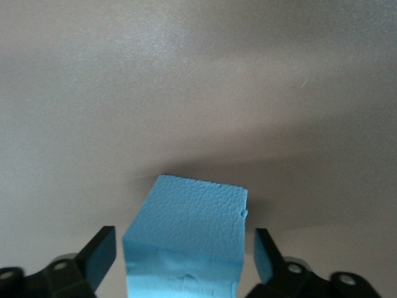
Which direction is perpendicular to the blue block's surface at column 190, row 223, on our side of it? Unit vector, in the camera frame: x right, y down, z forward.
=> [0.06, -0.86, -0.51]
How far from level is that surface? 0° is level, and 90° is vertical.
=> 85 degrees
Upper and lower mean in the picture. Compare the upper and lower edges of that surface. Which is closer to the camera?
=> lower
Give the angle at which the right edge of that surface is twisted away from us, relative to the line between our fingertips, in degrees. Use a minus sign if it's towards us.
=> 5
